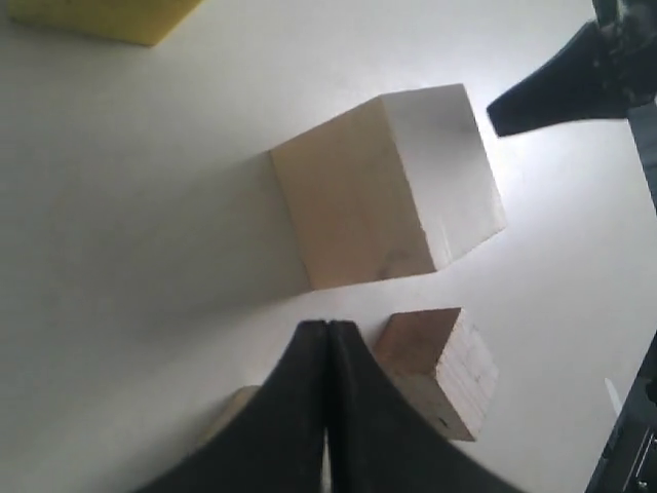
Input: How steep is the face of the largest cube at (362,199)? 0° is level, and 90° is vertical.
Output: 85°
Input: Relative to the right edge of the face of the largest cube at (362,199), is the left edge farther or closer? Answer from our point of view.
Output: farther
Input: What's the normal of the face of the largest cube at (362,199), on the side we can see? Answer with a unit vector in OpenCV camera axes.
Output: x=-0.72, y=0.25, z=-0.65
